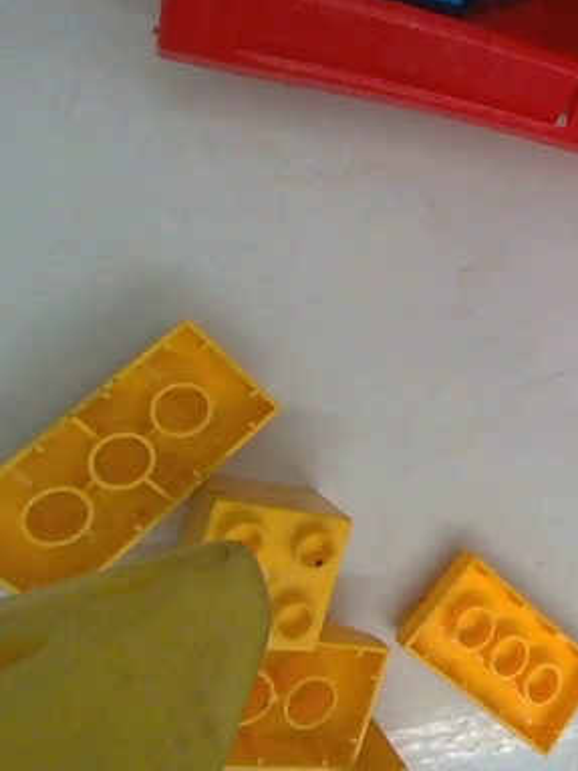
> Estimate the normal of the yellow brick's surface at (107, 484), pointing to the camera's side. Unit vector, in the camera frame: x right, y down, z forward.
x=0.20, y=0.02, z=-0.98
